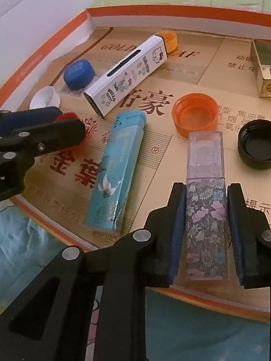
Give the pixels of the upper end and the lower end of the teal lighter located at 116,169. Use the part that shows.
134,109 and 102,231
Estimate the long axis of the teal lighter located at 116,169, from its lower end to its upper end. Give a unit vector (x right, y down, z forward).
x=0.22, y=-0.92, z=0.31
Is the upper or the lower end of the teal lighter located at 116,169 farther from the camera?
The upper end.
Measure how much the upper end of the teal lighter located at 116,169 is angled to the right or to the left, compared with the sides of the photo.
15° to the right.
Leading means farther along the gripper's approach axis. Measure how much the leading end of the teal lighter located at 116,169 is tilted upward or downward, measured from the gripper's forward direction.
41° upward.
